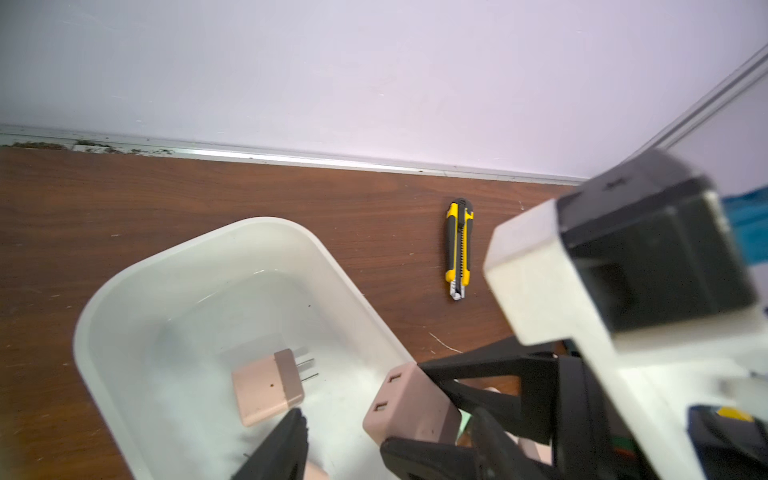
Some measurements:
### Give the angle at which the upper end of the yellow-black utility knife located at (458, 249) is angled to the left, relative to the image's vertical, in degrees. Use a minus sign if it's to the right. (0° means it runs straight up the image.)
-3

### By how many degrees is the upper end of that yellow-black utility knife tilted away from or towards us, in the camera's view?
36° away.

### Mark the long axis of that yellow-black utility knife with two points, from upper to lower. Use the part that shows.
(460, 198) and (456, 300)

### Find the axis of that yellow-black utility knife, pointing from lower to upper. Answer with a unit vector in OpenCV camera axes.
[0.18, -0.80, 0.57]

